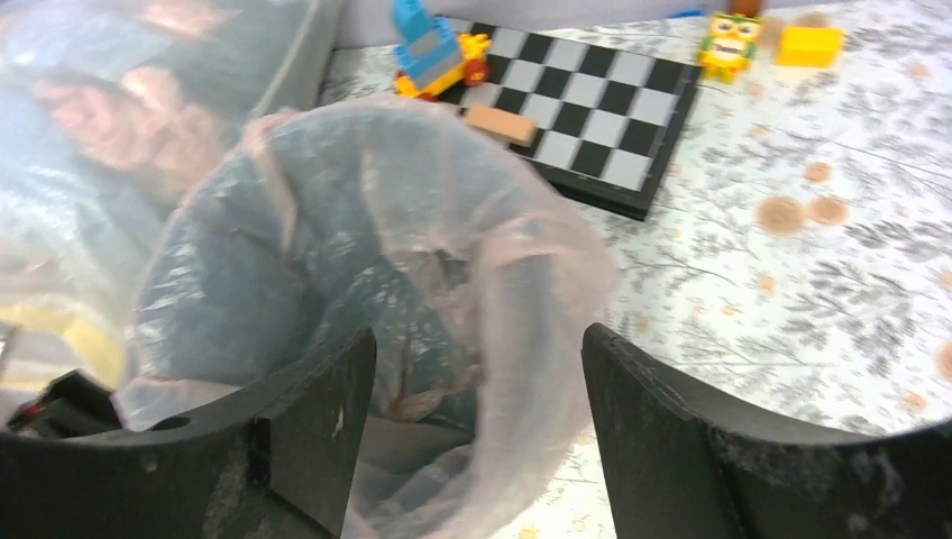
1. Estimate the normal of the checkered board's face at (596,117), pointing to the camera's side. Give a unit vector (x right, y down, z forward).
(-0.28, -0.25, -0.93)
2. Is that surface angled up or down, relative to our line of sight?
Up.
